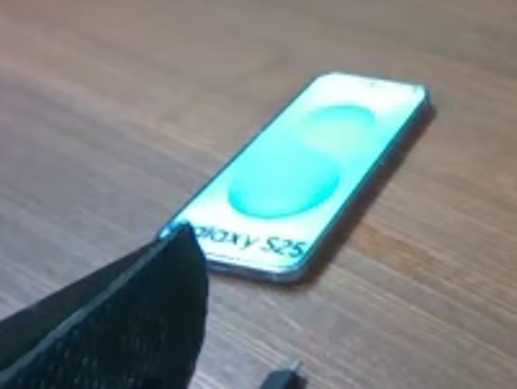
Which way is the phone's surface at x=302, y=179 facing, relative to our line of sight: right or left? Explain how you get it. Normal (right, down, forward): x=-0.17, y=-0.79, z=-0.59
Result: left
